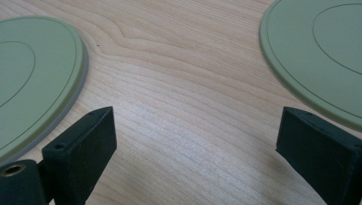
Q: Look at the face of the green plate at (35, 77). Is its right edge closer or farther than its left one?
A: Closer
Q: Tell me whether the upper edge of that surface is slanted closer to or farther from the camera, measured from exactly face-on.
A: Farther
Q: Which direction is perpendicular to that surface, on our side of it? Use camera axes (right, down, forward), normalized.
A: [-0.08, -0.49, -0.87]
